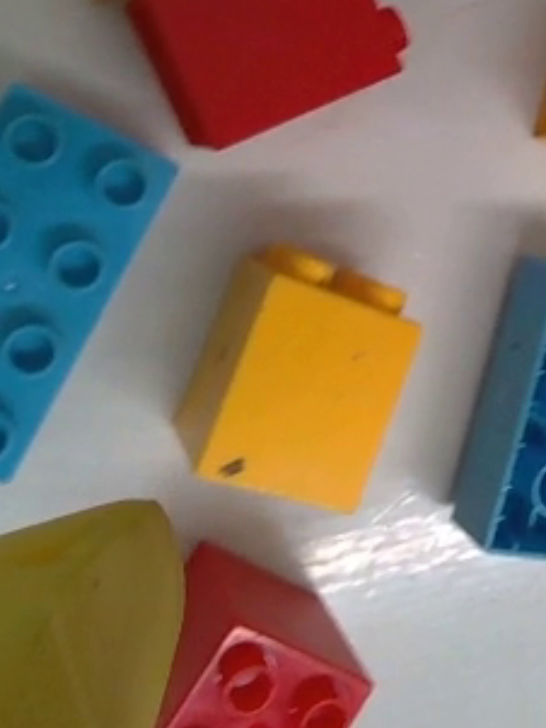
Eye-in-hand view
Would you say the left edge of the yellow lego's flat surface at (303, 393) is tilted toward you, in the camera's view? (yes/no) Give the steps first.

Normal (right, down, forward): (0.22, 0.21, -0.95)
Result: Yes

